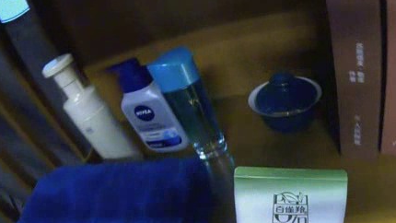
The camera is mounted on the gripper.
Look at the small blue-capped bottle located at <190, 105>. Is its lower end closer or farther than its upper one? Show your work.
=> Ends: lower <217, 158>; upper <165, 52>
Axis, upper to lower (right, down, forward): x=0.33, y=0.77, z=0.55
Result: Farther.
